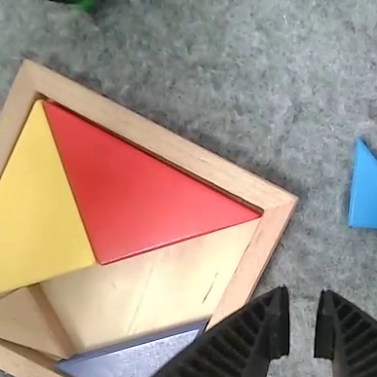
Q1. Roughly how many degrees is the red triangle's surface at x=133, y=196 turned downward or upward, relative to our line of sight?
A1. downward by 2 degrees

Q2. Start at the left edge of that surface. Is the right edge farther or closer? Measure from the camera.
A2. closer

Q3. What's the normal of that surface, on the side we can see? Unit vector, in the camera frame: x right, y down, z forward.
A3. x=-0.31, y=0.01, z=-0.95

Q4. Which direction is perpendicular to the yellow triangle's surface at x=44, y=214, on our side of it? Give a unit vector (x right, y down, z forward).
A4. x=-0.28, y=-0.02, z=-0.96

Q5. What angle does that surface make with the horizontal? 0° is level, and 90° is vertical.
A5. 2 degrees

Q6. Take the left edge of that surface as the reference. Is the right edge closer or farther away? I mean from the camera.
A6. closer

